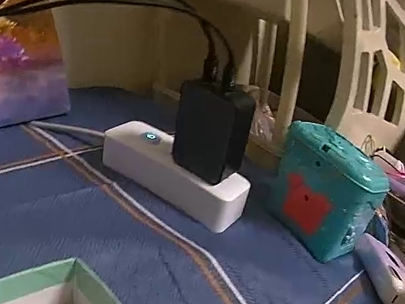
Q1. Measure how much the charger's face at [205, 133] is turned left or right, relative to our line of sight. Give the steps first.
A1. Normal (right, down, forward): (-0.42, 0.32, -0.85)
Result: Left by 25 degrees

